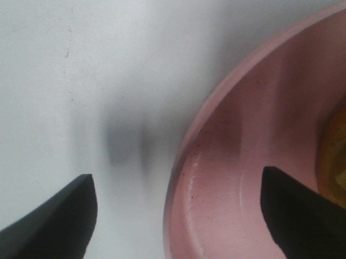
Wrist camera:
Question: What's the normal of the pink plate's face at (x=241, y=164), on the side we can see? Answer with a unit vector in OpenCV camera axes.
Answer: x=0.09, y=0.31, z=-0.95

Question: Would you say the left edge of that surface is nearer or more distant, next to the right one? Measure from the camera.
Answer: Nearer.

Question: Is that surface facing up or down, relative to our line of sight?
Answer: Down.

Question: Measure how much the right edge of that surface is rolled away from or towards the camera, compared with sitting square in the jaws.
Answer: Away by 4 degrees.

